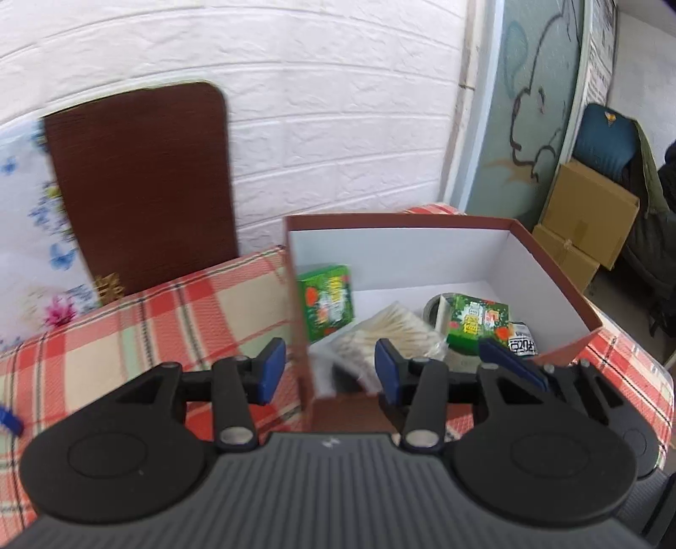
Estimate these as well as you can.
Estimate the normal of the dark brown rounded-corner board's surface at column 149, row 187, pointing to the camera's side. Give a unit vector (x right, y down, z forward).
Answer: (0.60, 0.49, -0.63)
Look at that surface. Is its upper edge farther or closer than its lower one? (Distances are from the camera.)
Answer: closer
